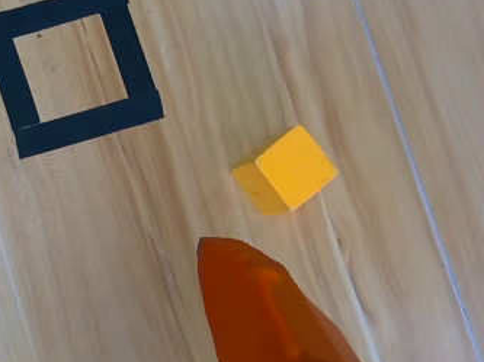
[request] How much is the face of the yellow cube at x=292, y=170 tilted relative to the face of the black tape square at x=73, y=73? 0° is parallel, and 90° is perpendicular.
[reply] 3°
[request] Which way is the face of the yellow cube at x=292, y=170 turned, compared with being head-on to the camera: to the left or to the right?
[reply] To the right
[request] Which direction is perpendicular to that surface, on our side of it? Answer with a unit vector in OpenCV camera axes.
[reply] x=0.34, y=-0.16, z=-0.93
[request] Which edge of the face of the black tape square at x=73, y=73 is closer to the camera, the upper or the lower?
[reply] The lower edge
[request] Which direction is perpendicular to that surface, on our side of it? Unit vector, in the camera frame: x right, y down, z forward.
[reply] x=0.38, y=-0.13, z=-0.92
